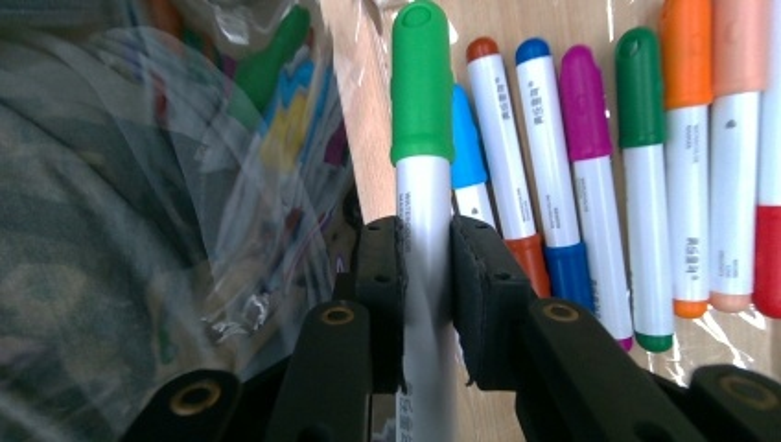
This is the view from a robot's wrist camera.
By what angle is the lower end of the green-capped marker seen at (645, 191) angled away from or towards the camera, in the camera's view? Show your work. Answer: Ends: lower (655, 351); upper (635, 28)
Axis, upper to lower (right, down, forward): [0.14, 0.98, 0.12]
Result: away from the camera by 7°
